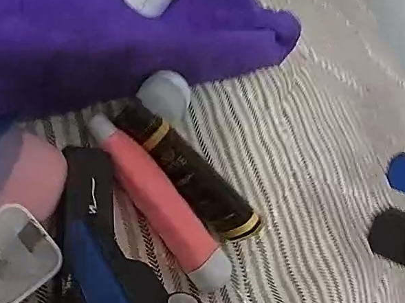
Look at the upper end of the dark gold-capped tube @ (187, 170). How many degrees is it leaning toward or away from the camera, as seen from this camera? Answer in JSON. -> {"direction": "toward", "degrees": 14}
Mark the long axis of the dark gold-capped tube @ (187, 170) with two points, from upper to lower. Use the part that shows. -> (121, 102) and (249, 241)
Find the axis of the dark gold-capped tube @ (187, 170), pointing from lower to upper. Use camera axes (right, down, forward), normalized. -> x=-0.68, y=-0.70, z=-0.22
